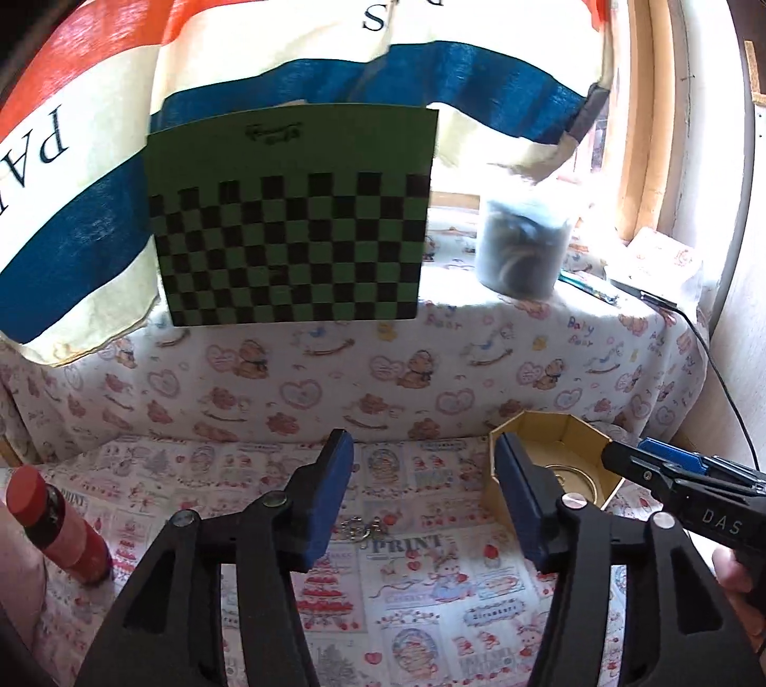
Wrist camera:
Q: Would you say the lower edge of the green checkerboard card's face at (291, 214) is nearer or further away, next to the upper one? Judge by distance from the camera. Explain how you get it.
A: Normal (right, down, forward): x=0.09, y=0.56, z=-0.82
Result: further away
